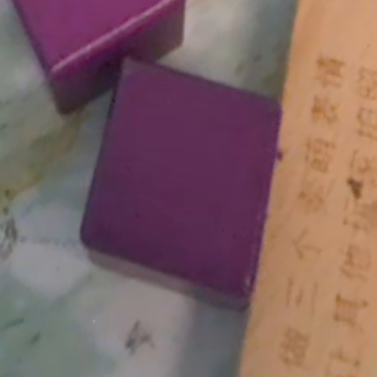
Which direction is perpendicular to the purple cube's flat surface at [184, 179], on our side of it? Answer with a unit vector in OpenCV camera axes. (0.08, -0.13, -0.99)
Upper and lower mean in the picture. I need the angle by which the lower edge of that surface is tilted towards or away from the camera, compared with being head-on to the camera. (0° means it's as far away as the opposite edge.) 8° towards the camera
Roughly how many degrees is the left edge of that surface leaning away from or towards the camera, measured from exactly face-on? 5° towards the camera
